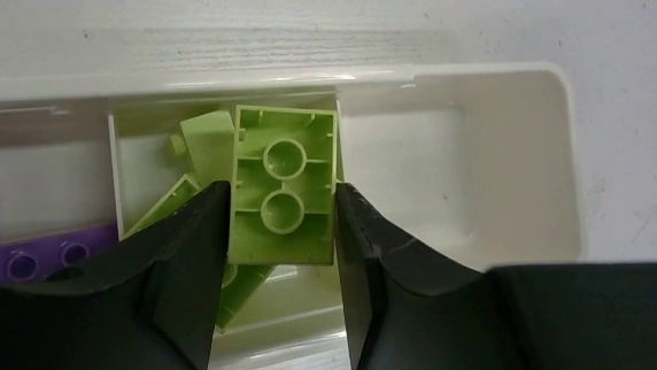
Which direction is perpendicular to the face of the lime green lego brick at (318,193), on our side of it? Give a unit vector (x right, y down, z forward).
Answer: x=0.15, y=-0.04, z=-0.99
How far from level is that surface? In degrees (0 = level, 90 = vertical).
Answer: 14 deg
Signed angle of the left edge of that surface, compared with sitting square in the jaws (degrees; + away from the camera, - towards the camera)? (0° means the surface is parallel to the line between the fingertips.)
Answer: -6
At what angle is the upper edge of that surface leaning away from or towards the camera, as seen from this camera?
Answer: away by 1 deg
